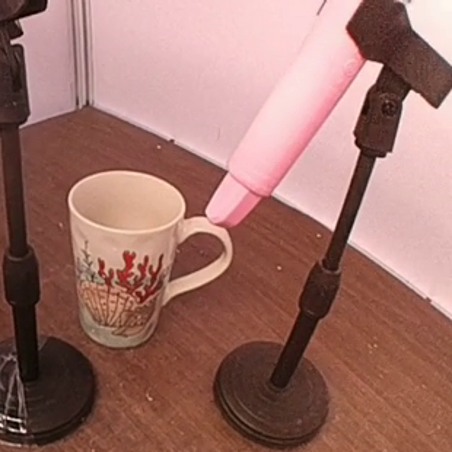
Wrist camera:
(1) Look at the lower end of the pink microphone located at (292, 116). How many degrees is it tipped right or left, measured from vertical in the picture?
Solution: left by 33 degrees
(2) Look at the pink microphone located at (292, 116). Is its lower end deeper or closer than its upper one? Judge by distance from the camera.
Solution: deeper
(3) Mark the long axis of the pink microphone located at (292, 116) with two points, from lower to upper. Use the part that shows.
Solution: (217, 225) and (363, 2)
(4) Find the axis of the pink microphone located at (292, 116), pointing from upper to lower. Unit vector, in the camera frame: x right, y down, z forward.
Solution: (-0.55, 0.73, 0.39)
